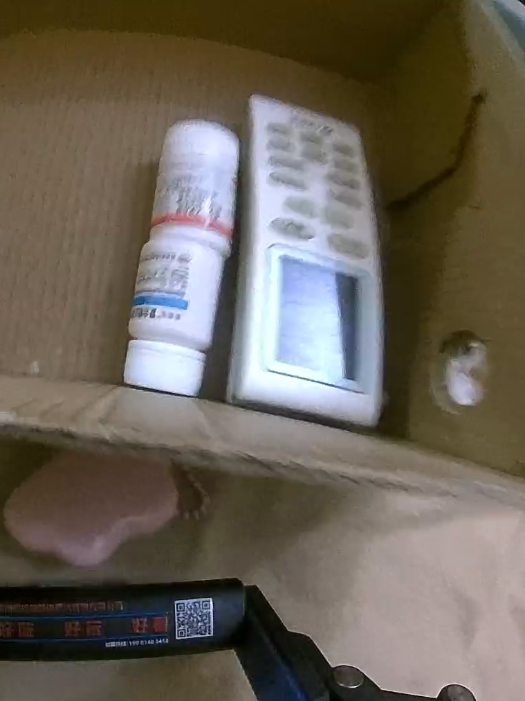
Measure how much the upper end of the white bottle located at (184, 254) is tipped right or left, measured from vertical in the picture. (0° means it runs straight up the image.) right by 9 degrees
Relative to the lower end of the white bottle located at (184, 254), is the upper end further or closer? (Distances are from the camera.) further
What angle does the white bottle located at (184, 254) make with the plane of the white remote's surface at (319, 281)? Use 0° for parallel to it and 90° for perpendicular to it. 7 degrees
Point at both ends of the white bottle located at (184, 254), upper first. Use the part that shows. (203, 120) and (160, 390)
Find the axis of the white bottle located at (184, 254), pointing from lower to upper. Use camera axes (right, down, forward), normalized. x=0.19, y=-0.97, z=0.16
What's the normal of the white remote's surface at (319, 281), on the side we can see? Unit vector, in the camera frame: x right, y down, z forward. x=0.30, y=-0.22, z=-0.93
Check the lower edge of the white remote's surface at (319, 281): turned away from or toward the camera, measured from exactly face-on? toward
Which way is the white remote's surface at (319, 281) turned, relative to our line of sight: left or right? right
